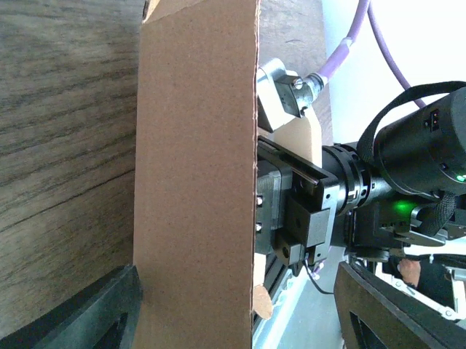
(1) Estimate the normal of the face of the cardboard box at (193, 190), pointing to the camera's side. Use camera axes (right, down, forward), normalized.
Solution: [-0.52, 0.02, -0.85]
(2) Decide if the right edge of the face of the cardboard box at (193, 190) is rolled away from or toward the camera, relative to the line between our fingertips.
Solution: Toward
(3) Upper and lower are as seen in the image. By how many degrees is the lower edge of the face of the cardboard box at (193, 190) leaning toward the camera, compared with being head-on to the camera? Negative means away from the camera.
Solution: -5
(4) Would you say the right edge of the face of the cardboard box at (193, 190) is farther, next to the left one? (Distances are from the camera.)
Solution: No
